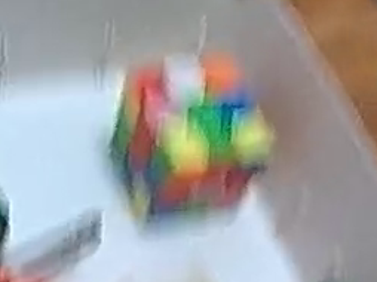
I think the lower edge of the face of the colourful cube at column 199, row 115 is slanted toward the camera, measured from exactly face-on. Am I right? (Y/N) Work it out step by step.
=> Normal (right, down, forward): [0.30, -0.59, -0.75]
Result: Y
